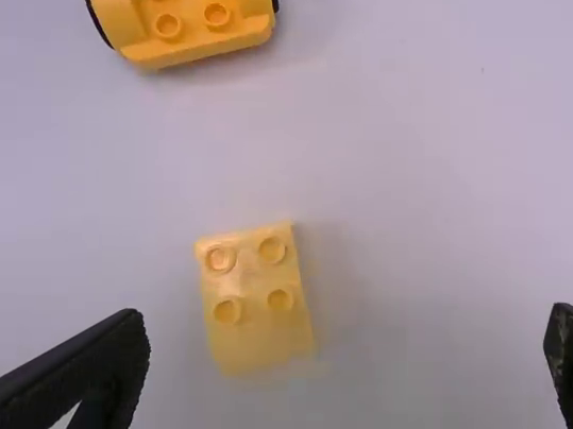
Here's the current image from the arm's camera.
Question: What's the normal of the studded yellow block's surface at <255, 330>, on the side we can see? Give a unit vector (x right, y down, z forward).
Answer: x=0.06, y=0.12, z=-0.99

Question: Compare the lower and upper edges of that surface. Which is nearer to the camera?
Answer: upper

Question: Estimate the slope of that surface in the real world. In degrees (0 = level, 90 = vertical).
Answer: 12 deg

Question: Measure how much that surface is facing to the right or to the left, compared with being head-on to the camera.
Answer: 0 deg

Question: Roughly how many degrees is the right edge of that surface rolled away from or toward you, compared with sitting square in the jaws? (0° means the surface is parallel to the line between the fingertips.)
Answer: away by 12 deg

